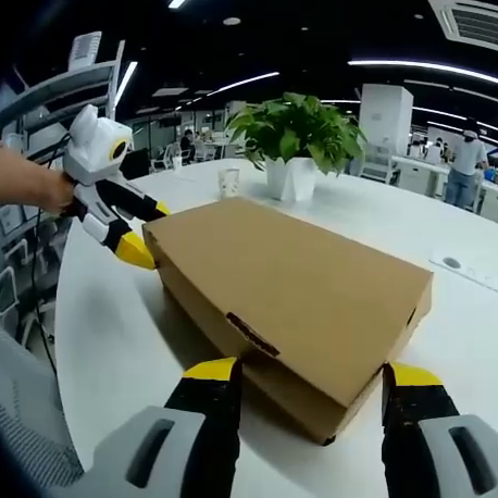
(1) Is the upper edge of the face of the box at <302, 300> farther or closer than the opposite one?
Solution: Farther.
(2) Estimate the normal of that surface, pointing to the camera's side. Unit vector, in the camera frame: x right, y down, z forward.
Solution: x=-0.10, y=-0.86, z=-0.50
